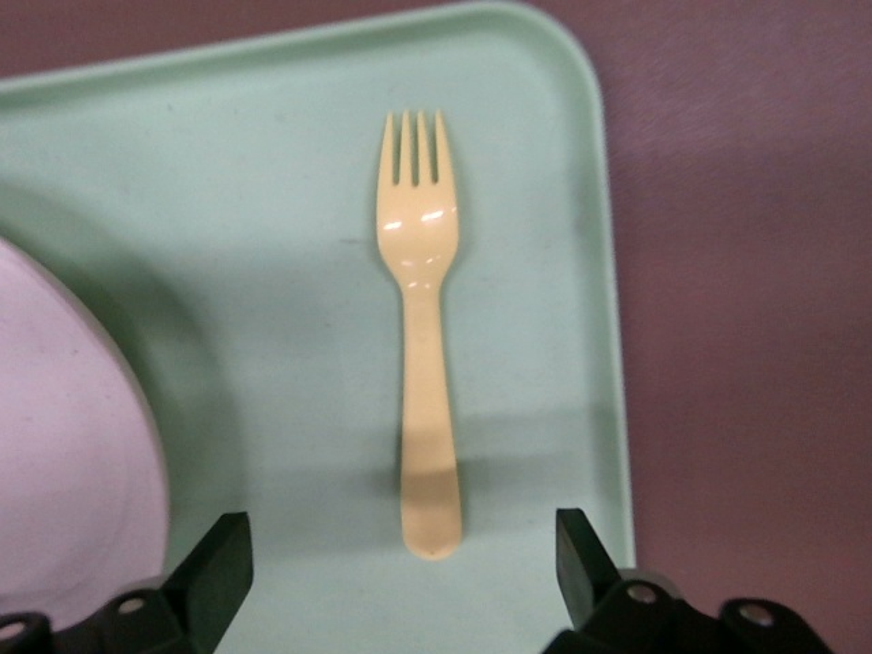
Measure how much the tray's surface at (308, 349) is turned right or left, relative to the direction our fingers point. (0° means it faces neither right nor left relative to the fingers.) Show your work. Normal (right, down, forward): [-0.02, 0.23, -0.97]
Fingers: [0.00, -0.11, 0.99]
Result: 1° left
